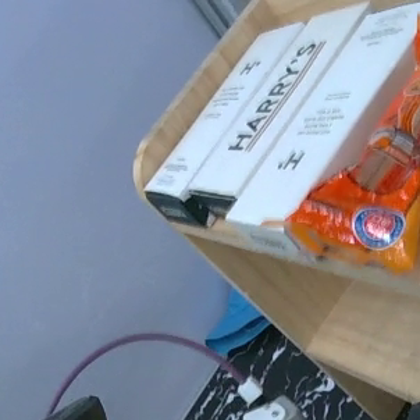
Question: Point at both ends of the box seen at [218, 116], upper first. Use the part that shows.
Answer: [290, 14] and [153, 208]

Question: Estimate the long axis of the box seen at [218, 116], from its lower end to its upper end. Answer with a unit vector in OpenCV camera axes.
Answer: [0.55, -0.78, 0.30]

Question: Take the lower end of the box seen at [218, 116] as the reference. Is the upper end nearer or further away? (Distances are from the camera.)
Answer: Further away.

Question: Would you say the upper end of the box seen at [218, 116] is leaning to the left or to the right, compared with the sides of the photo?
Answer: Right.

